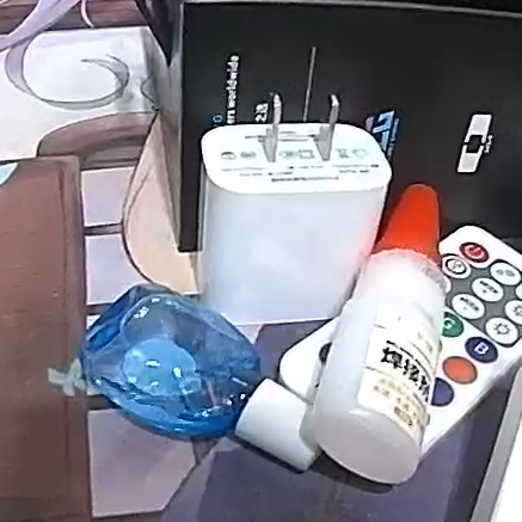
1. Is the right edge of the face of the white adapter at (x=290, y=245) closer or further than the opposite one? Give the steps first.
Normal (right, down, forward): [0.18, 0.63, -0.75]
Result: further
